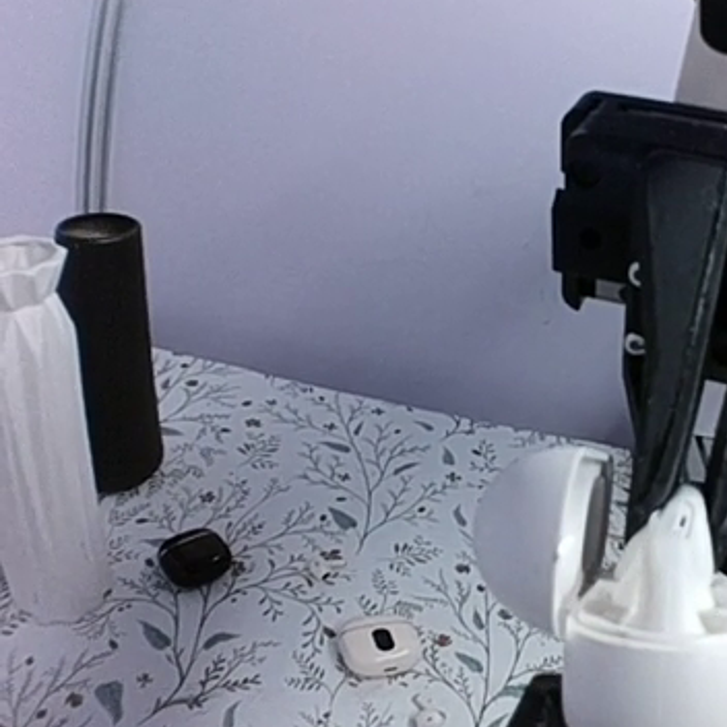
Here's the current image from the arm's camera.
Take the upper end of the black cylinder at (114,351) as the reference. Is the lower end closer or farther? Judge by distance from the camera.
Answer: Farther
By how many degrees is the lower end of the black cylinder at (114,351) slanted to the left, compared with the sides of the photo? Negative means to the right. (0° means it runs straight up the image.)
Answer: -5
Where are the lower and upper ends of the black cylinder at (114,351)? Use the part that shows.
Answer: (134,489) and (107,212)
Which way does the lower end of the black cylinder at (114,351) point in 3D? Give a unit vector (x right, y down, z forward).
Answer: [-0.05, 0.91, 0.42]
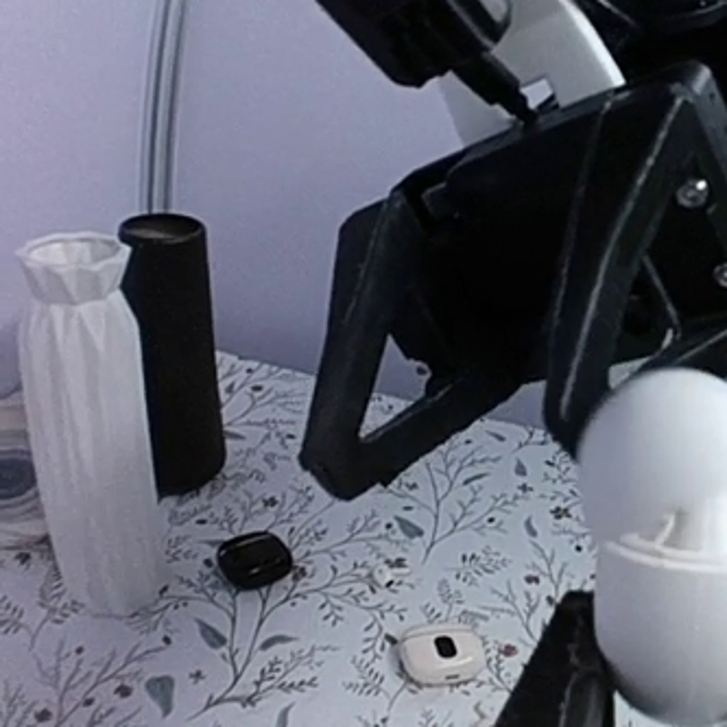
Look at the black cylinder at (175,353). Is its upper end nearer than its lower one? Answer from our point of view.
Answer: Yes
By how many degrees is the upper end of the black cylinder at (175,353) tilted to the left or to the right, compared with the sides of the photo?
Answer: 7 deg left
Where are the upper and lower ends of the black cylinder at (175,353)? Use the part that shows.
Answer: (163,214) and (198,490)
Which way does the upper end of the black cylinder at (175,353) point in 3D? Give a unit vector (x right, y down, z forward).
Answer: [-0.03, -0.90, -0.43]
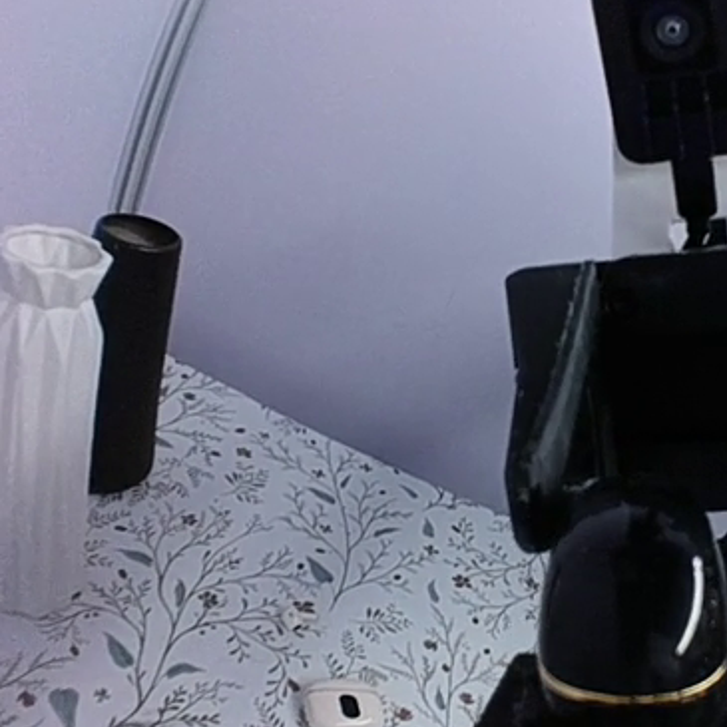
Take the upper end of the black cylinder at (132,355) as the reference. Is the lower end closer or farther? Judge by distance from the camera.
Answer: Farther
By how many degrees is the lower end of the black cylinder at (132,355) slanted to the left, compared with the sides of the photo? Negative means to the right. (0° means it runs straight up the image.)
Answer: 6
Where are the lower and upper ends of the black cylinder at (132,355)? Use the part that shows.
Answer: (125,494) and (152,217)
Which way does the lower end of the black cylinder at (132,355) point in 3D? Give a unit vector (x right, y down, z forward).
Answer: [-0.23, 0.89, 0.39]
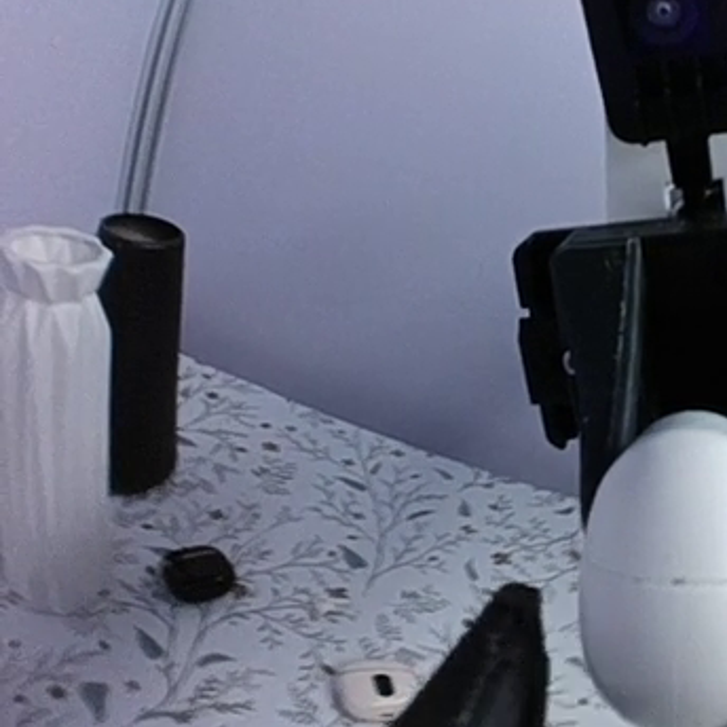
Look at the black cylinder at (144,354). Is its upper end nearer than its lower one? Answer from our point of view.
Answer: Yes
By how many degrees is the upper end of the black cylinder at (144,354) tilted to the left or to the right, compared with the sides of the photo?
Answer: 1 deg right
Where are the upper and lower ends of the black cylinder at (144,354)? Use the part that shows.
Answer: (153,215) and (146,493)
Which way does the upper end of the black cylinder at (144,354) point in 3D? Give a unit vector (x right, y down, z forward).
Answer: [0.14, -0.91, -0.40]
